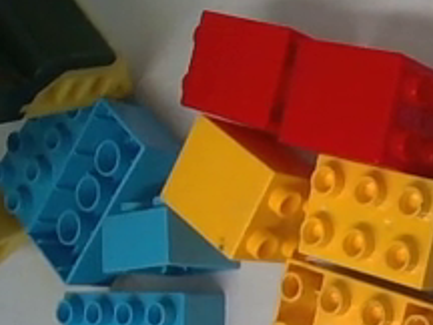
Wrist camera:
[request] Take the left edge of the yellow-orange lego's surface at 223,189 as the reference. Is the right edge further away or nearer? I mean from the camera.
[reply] nearer
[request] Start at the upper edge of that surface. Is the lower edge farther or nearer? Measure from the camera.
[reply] nearer
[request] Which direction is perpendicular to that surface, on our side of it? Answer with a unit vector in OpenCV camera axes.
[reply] [-0.72, -0.14, -0.68]
